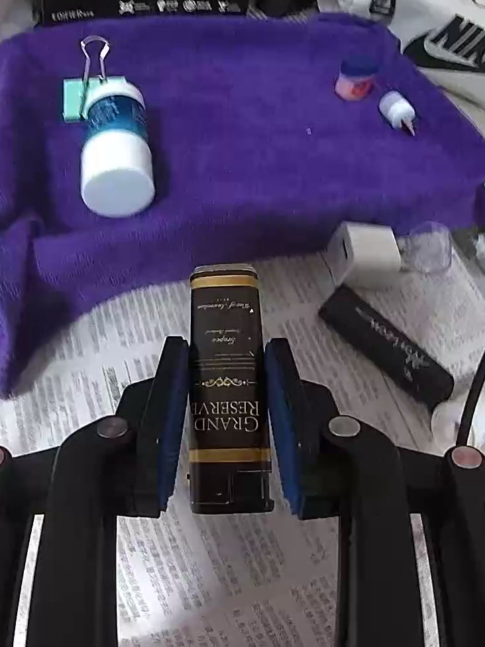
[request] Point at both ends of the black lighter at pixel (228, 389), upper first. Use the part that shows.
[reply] (225, 263) and (231, 514)
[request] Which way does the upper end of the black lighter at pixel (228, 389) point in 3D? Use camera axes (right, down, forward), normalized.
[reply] (-0.04, -0.93, 0.36)
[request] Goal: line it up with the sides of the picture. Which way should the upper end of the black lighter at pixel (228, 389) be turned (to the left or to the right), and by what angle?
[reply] turn it to the right by 2 degrees
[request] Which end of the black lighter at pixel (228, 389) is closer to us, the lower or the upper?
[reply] the lower end
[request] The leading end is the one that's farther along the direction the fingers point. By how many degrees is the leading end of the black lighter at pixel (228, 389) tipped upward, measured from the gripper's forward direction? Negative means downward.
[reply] 43
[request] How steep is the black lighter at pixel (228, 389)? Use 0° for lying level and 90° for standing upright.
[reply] 3 degrees
